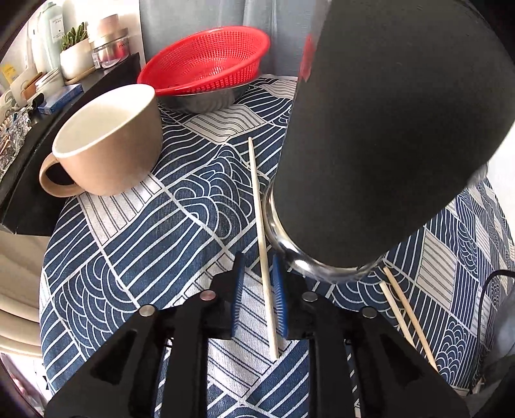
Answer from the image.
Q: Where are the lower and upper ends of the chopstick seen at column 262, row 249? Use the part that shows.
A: column 274, row 360 and column 249, row 137
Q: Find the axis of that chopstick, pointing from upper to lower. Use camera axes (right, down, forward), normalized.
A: (0.10, 0.86, -0.51)
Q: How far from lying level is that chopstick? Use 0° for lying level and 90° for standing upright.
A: 1 degree
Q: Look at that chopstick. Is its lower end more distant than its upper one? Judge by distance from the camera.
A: no
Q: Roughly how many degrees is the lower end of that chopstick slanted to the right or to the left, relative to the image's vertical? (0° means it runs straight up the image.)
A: to the right by 6 degrees
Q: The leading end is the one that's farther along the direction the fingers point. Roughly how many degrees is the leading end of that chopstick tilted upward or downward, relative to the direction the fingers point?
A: upward by 44 degrees
